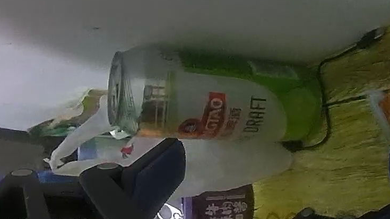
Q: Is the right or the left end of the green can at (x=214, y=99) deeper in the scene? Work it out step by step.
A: Ends: right (x=321, y=109); left (x=108, y=86)
Axis, left to right (right, down, forward): (0.94, 0.09, 0.33)
Result: right
